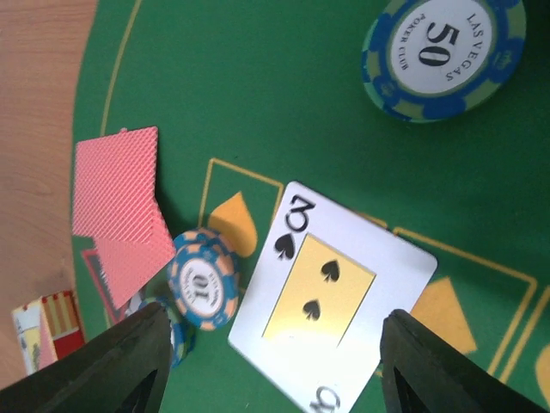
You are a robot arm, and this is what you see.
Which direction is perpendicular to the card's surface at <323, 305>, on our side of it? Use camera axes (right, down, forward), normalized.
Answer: [-0.55, 0.10, -0.83]
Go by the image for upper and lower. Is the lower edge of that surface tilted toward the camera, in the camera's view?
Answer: no
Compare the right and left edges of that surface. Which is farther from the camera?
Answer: left
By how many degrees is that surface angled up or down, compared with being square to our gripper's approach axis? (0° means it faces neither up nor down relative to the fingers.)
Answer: 19° up
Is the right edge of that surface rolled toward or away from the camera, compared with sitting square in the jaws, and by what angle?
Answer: 32° toward
